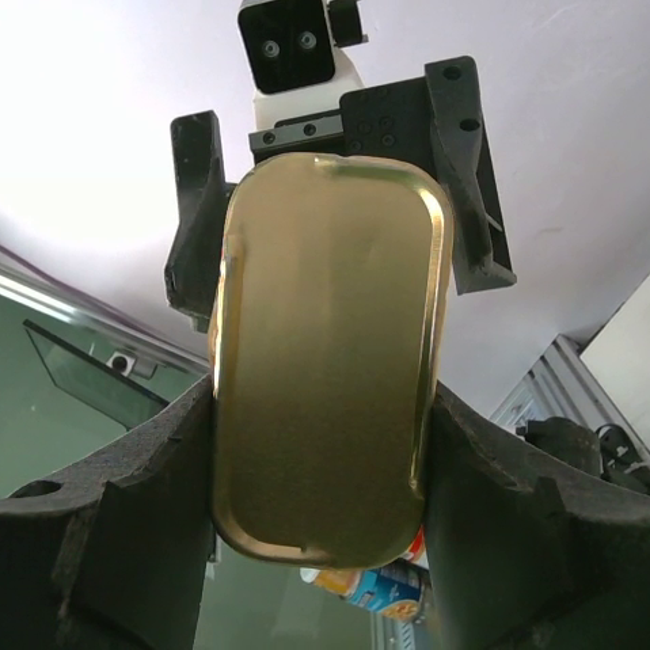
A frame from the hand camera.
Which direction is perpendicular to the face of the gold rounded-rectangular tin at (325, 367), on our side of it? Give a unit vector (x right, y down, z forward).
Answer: (-0.04, 0.05, -1.00)
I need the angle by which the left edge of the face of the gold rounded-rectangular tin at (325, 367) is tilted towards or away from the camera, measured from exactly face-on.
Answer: 2° away from the camera.
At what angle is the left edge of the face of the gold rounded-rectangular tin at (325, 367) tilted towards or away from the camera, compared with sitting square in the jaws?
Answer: 3° away from the camera.
